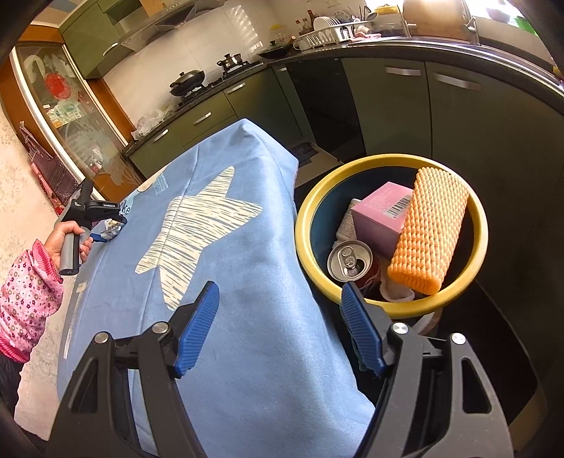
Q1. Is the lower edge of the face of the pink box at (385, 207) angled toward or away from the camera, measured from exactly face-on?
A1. Toward

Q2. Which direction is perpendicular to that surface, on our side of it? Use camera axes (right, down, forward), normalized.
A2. x=-0.36, y=-0.75, z=-0.56

